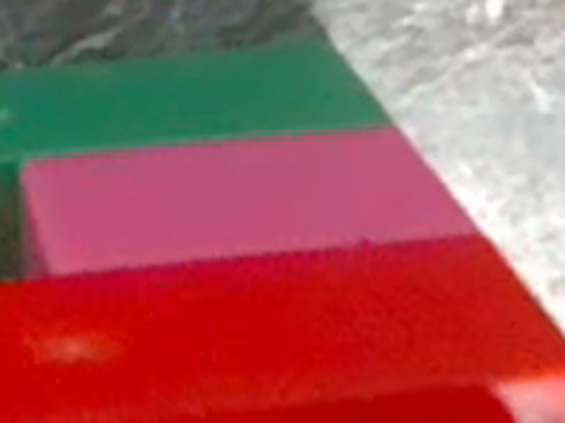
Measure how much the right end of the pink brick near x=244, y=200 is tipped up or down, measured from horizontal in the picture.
up by 5 deg
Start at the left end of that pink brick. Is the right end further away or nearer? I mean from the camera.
further away
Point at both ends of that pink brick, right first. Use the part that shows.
x=471, y=179 and x=23, y=220
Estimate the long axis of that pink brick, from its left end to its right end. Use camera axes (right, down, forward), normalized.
x=0.97, y=-0.09, z=0.20
